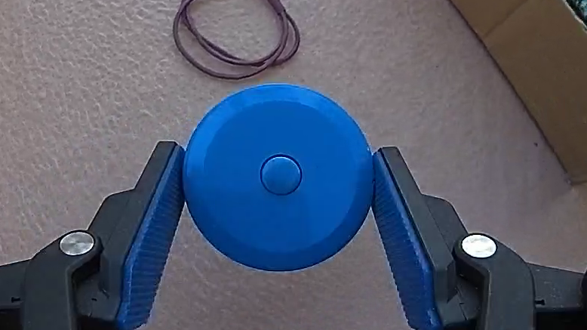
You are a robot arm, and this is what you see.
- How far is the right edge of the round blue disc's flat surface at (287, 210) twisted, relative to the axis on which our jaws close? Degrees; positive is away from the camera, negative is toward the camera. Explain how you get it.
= Normal (right, down, forward): (0.10, -0.10, -0.99)
Line between the fingertips: (1.00, 0.00, 0.05)
Result: 3
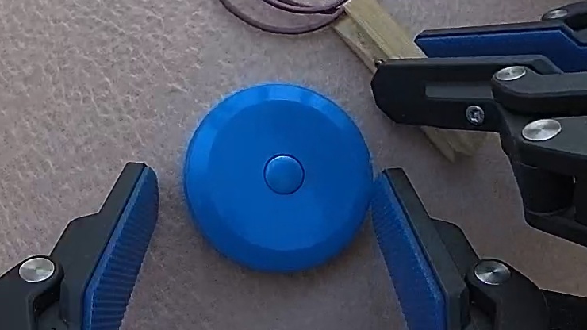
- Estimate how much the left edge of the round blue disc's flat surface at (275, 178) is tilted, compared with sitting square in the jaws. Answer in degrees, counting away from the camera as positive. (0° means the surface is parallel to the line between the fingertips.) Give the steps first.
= Normal (right, down, forward): (0.21, -0.08, -0.98)
Line between the fingertips: (1.00, 0.00, 0.07)
Result: -8
